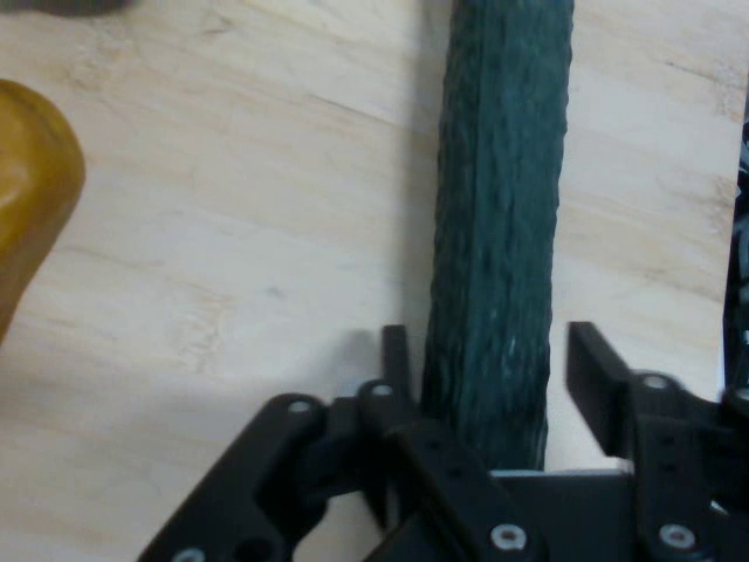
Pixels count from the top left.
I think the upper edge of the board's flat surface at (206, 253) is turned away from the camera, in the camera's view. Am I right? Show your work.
Normal (right, down, forward): (0.23, -0.28, -0.93)
Result: yes

